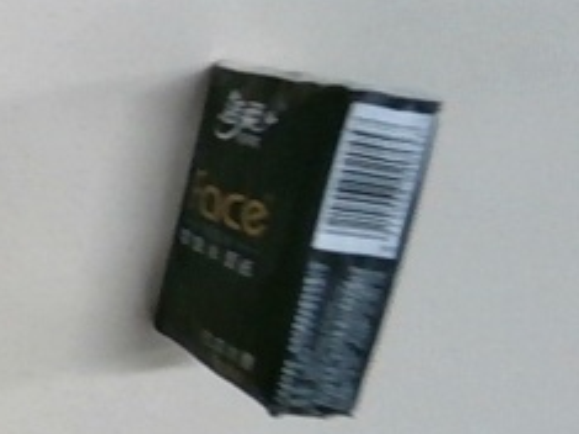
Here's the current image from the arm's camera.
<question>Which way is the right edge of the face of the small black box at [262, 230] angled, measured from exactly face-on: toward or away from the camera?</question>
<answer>toward the camera</answer>
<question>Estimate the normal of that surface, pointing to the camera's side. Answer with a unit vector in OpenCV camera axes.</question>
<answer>[-0.80, -0.09, -0.59]</answer>
